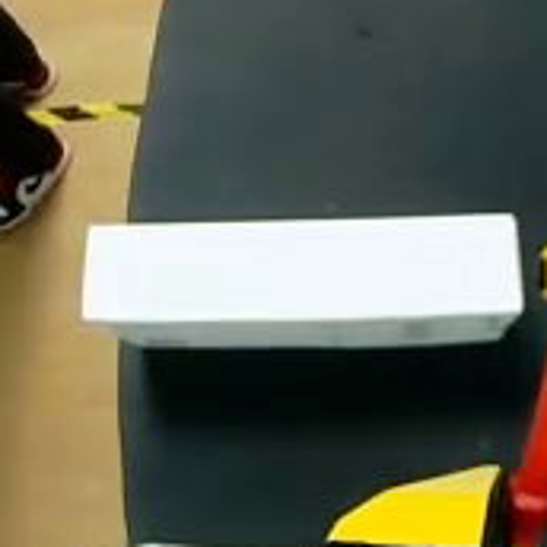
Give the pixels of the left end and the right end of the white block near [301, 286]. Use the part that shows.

[83, 288] and [521, 276]

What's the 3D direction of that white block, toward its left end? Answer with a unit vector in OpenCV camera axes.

[-0.99, 0.03, 0.17]

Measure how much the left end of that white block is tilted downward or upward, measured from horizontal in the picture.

Downward by 2°

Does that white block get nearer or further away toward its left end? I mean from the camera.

Further away

